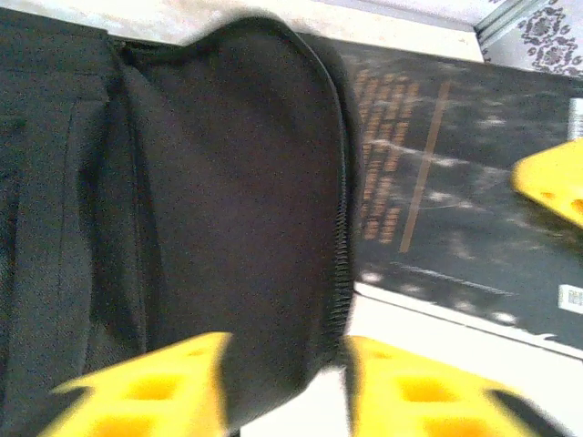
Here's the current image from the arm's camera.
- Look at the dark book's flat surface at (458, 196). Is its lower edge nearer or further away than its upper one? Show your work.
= Normal (right, down, forward): x=-0.10, y=-0.36, z=-0.93
Result: Nearer
